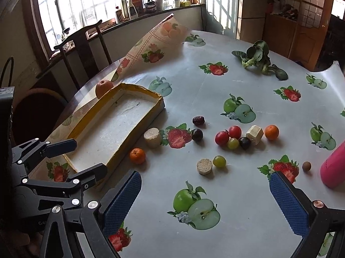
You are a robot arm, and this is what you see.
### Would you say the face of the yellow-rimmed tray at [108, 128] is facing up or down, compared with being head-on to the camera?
up

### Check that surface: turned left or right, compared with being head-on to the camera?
left

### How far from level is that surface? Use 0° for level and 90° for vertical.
4 degrees

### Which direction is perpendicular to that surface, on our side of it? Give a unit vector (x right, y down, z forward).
[-0.17, -0.61, -0.77]

